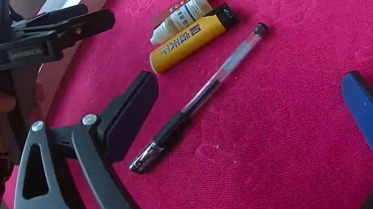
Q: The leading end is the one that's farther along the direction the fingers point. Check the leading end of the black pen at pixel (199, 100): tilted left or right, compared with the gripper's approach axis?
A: Right
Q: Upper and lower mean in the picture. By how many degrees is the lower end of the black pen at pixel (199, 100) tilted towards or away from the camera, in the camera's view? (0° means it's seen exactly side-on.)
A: Away by 6 degrees
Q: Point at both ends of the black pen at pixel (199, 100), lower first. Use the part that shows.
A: (133, 173) and (263, 23)
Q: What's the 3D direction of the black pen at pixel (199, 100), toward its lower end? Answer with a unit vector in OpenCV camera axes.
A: x=-0.65, y=0.75, z=0.14
